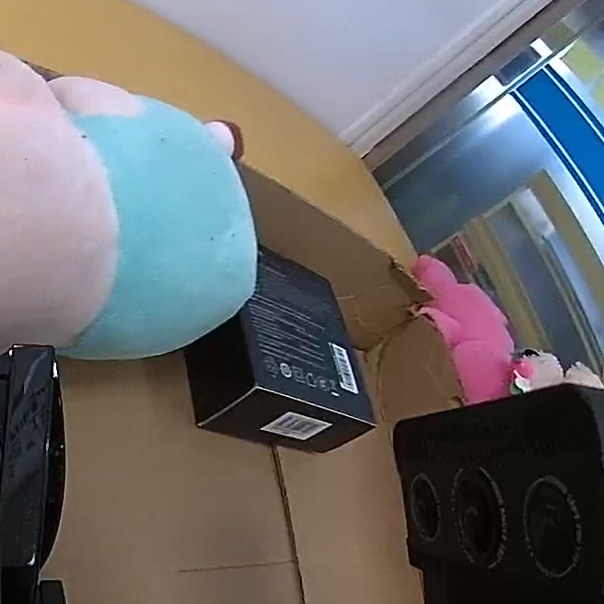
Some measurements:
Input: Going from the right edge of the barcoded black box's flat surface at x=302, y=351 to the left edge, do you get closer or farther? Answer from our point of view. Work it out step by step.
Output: Normal (right, down, forward): [0.72, -0.53, -0.44]
Result: closer
